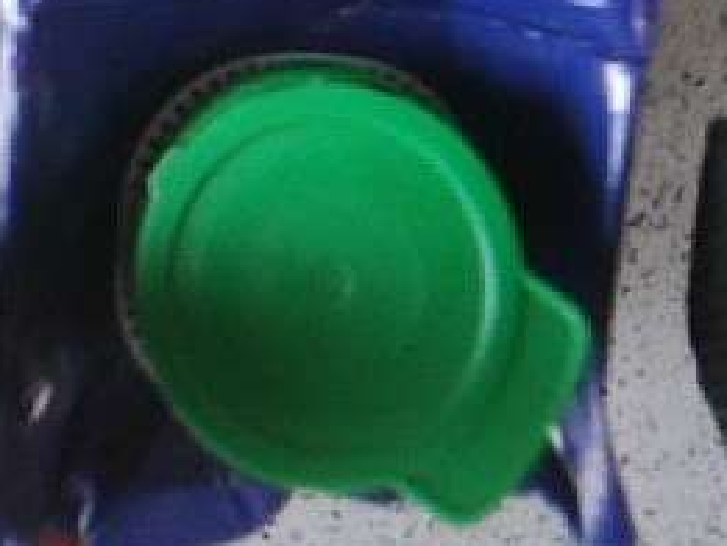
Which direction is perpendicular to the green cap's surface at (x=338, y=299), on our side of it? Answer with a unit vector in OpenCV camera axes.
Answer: (-0.06, 0.06, -1.00)
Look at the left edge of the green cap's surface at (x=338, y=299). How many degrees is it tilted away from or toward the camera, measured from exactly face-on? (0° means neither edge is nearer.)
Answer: away by 4°
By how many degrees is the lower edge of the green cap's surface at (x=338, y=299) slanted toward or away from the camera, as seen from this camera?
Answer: away by 5°
